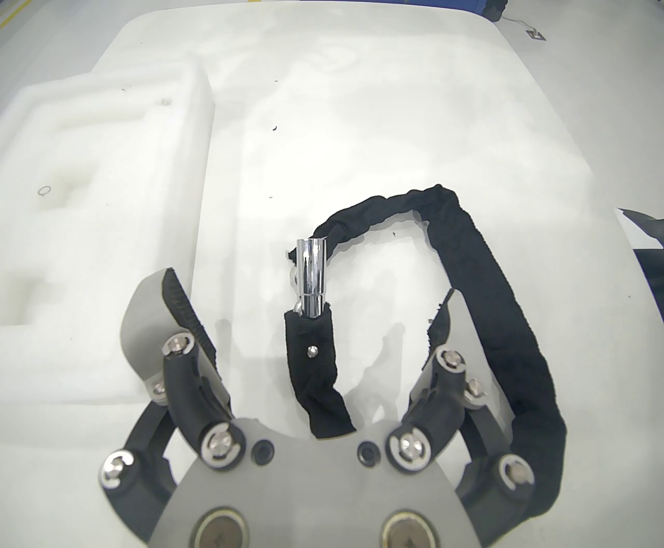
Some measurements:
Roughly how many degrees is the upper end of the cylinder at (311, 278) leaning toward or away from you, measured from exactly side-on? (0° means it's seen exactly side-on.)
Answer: 2 degrees away from me
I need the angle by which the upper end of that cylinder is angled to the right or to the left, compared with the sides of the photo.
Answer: 1 degree to the left
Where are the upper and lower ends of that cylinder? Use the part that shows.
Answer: (311, 238) and (311, 317)
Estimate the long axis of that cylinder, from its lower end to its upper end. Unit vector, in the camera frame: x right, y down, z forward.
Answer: (-0.01, -1.00, 0.05)
